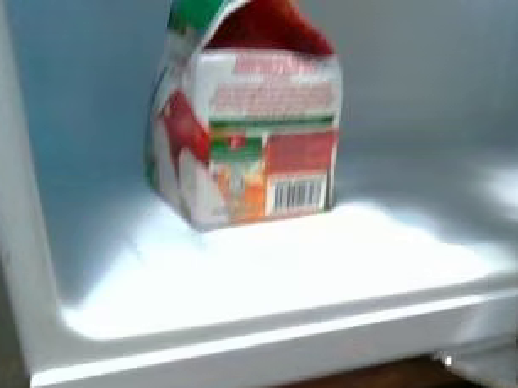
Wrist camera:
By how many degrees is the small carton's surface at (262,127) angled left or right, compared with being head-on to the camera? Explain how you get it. Normal (right, down, forward): x=0.44, y=0.30, z=-0.85
Result: Right by 27°
